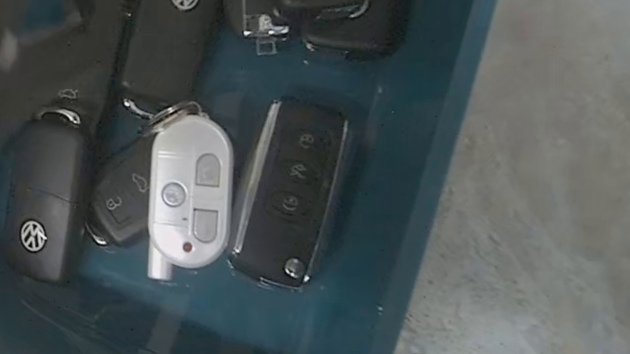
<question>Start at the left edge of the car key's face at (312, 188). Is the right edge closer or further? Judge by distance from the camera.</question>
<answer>further</answer>
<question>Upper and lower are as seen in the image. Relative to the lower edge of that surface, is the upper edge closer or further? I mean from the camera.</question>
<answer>further</answer>
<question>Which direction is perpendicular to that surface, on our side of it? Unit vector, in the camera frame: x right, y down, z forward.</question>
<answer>x=0.21, y=-0.15, z=-0.97</answer>
